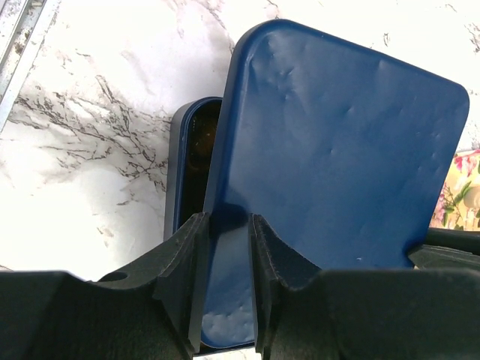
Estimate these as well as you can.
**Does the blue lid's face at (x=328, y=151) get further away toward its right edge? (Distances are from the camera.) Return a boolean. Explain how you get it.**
Normal (right, down, forward): (0.37, 0.28, -0.88)
Result: True

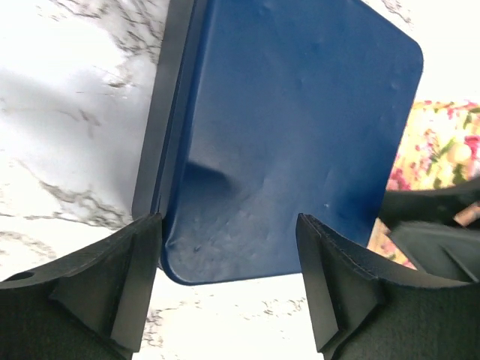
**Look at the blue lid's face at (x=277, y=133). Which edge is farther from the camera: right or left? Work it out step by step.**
Normal (right, down, forward): (0.50, 0.26, -0.83)
Result: Right

